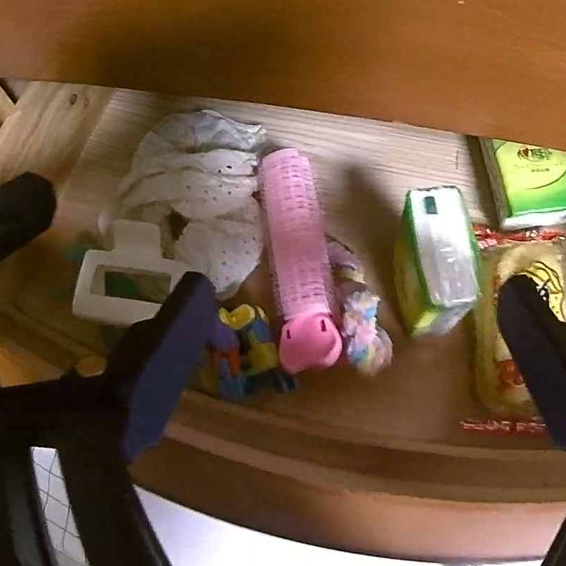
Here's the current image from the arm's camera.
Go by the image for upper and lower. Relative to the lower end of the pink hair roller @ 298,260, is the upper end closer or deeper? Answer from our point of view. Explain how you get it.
Ends: upper 283,148; lower 316,371
Axis, lower to upper (right, down, forward): (-0.12, -0.94, 0.33)
Result: deeper
